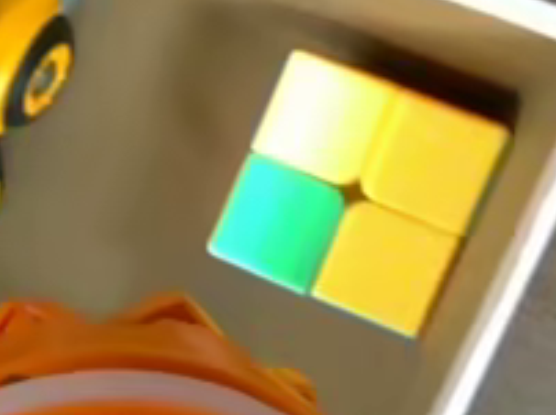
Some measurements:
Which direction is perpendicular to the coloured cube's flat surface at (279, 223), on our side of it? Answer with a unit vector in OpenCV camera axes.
[-0.06, 0.04, -1.00]
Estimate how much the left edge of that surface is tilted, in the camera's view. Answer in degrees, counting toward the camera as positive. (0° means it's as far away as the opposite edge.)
-3
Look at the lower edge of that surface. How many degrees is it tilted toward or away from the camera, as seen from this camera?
away from the camera by 3°
